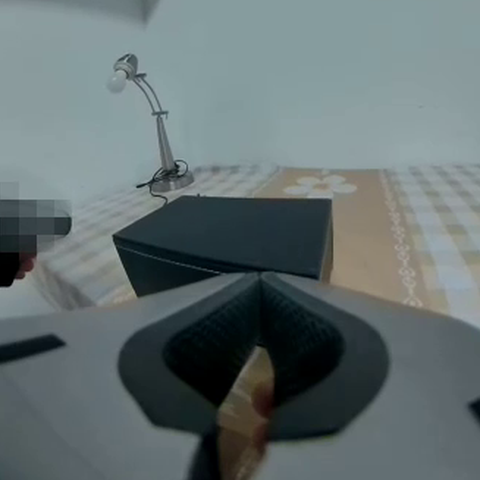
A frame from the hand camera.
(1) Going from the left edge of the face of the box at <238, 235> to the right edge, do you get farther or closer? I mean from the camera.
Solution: closer
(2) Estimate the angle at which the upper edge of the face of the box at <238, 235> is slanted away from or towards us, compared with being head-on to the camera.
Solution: 59° away
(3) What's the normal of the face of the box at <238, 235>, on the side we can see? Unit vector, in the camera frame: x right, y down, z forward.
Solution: [-0.15, -0.84, -0.52]
